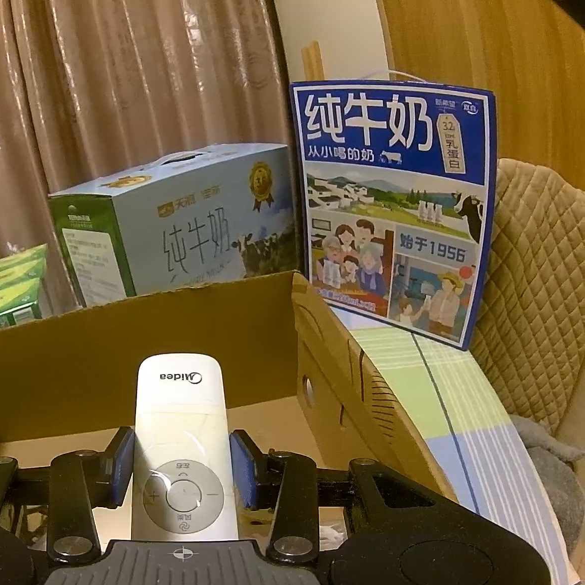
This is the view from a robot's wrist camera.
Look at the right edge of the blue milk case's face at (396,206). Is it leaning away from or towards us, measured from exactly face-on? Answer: Towards.
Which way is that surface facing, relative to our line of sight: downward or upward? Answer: Down.
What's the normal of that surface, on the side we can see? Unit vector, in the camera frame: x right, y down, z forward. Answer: x=-0.53, y=0.41, z=-0.74
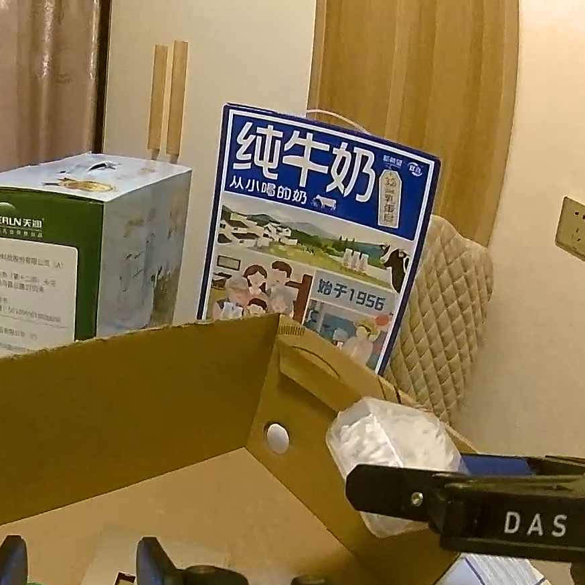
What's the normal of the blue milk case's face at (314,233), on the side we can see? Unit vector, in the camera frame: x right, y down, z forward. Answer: x=-0.05, y=0.30, z=-0.95
